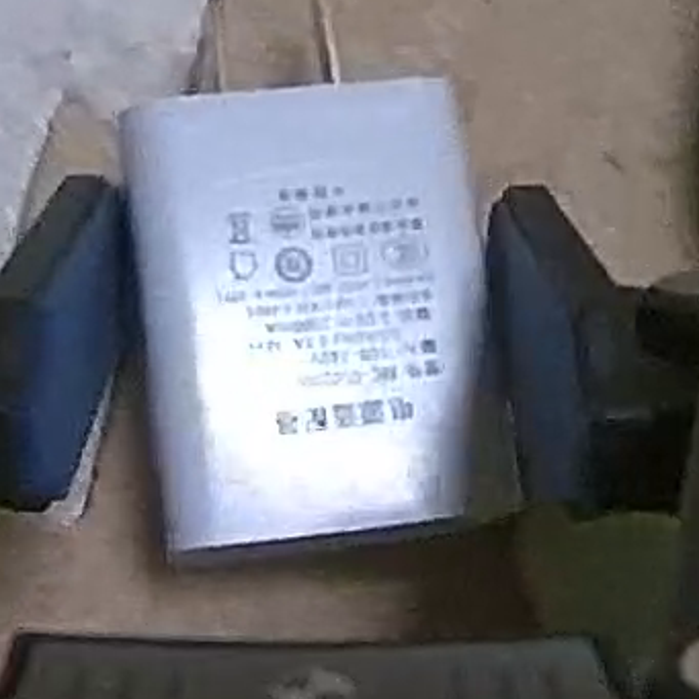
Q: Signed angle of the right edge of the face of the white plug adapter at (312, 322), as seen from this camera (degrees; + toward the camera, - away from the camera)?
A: -6
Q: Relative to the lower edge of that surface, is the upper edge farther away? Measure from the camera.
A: yes
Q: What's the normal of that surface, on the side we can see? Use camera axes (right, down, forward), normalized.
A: x=0.12, y=-0.14, z=-0.98
